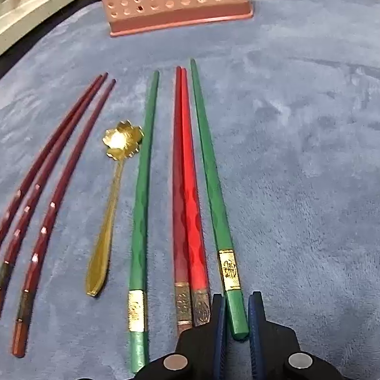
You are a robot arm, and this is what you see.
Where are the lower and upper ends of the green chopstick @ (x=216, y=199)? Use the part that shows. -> (x=242, y=340) and (x=192, y=59)
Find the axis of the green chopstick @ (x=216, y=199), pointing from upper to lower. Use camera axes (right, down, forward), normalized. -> (0.09, 0.76, -0.65)
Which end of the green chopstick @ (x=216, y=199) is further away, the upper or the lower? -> upper
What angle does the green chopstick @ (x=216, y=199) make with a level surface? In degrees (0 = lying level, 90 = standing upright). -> 1 deg
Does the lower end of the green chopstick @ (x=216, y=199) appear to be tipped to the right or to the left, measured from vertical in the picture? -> right
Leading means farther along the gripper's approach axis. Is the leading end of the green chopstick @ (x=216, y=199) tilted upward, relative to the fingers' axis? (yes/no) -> yes
